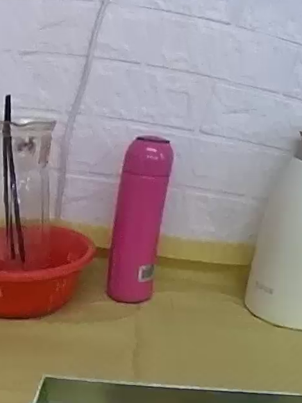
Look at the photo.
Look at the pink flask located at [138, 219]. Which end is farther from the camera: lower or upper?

the lower end

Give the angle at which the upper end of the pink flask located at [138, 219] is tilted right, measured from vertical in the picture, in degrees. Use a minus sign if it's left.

8

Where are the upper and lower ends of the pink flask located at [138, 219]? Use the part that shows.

[154, 136] and [129, 303]

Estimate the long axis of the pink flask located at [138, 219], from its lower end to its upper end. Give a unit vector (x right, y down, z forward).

[0.13, -0.98, -0.16]

